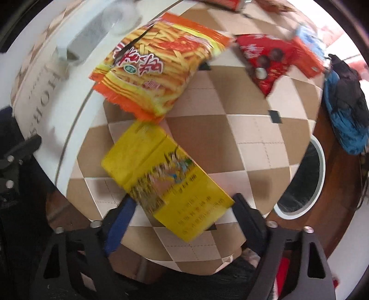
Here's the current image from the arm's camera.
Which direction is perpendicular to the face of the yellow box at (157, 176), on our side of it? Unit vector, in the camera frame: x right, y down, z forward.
x=-0.05, y=-0.03, z=-1.00
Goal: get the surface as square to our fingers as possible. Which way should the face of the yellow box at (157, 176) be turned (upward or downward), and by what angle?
Turn it 14° downward
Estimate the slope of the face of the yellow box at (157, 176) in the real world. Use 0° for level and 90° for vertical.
2°
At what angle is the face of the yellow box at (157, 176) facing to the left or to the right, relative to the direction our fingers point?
4° to the left
